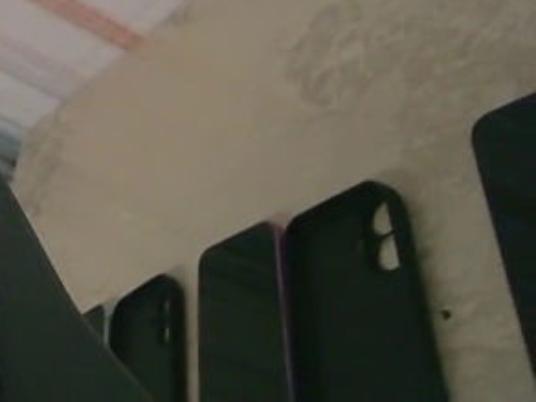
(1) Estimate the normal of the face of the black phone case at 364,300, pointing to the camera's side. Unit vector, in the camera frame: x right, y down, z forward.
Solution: x=-0.74, y=-0.34, z=-0.58
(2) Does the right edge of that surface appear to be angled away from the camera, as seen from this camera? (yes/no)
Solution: no
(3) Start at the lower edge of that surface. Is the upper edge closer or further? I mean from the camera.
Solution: further
